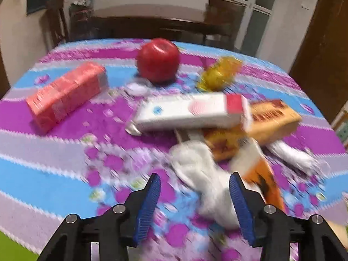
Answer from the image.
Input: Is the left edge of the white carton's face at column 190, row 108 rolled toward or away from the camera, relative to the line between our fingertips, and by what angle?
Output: away by 8 deg
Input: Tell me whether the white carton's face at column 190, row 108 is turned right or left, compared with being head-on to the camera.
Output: left
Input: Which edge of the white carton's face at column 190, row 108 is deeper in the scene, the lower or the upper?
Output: upper
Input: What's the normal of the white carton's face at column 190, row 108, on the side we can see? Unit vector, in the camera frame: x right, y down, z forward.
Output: x=-0.22, y=-0.64, z=-0.74
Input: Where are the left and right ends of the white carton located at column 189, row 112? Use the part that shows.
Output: column 129, row 116 and column 249, row 109
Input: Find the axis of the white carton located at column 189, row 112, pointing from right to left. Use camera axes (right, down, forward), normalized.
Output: x=-0.96, y=0.03, z=0.28
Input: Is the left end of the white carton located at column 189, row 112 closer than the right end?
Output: no
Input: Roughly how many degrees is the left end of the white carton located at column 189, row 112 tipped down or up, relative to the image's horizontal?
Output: down by 3 deg
